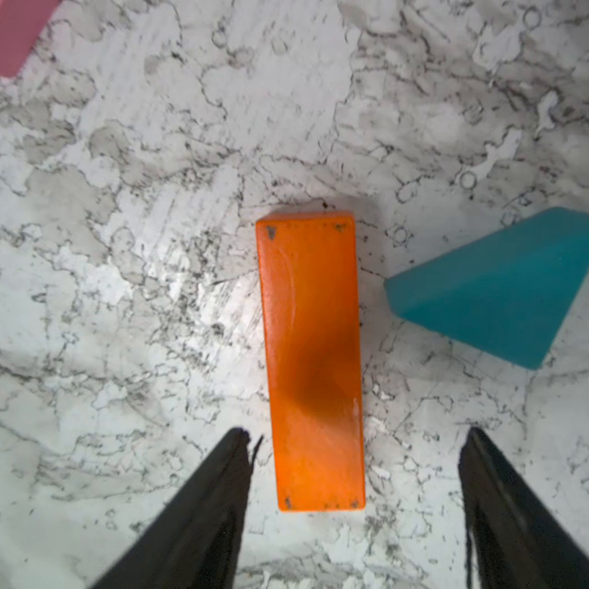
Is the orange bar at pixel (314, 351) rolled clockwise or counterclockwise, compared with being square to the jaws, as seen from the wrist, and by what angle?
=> counterclockwise by 3 degrees
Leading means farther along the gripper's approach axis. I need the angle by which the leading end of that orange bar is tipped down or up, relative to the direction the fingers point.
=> up by 74 degrees
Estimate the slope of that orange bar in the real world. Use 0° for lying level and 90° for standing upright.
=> 1 degree
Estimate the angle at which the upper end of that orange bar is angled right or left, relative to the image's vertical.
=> left by 4 degrees
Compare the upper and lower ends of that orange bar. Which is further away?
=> lower
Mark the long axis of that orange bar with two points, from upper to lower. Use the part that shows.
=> (305, 212) and (324, 516)
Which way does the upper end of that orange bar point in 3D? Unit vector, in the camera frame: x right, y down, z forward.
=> (-0.08, -0.95, -0.29)
